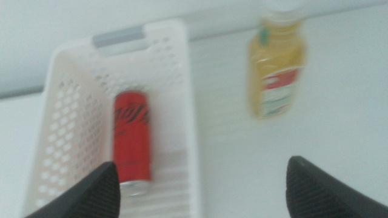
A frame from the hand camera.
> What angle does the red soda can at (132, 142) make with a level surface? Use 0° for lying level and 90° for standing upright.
6°
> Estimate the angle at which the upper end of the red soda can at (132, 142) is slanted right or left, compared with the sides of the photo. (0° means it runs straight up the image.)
3° left
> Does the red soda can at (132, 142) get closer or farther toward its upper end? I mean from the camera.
farther
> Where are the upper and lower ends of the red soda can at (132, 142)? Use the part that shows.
(130, 91) and (135, 195)
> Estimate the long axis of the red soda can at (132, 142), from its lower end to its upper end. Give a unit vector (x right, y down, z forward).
(-0.17, -0.81, 0.55)
